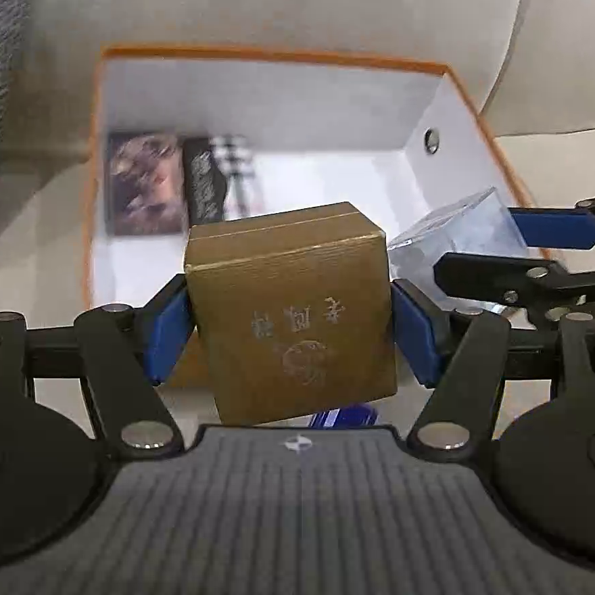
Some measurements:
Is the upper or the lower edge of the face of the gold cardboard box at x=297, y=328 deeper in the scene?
the lower edge
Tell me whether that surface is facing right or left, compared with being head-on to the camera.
right
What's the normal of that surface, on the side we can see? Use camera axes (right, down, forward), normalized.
[0.13, 0.36, -0.92]
